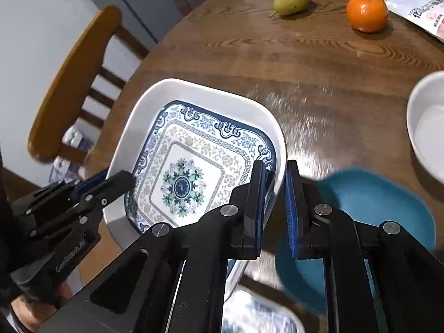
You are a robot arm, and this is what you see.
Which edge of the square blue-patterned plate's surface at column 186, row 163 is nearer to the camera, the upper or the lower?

lower

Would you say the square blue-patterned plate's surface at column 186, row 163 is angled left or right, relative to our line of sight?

left

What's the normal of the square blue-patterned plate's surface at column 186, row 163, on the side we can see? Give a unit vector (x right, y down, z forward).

x=-0.52, y=-0.15, z=-0.84

